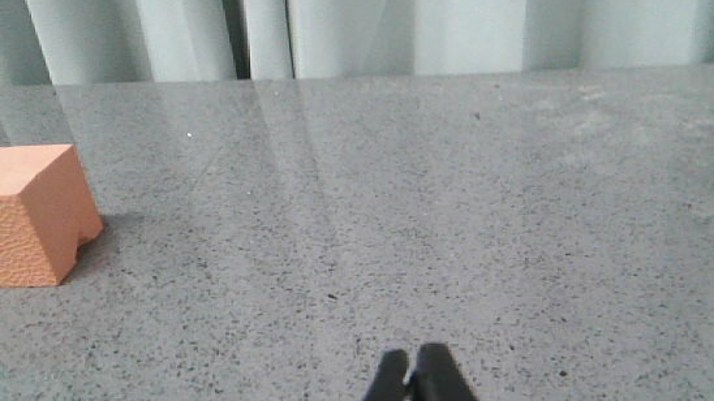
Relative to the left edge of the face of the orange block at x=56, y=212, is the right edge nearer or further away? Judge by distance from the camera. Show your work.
Normal (right, down, forward): (0.99, -0.05, -0.13)
Result: further away
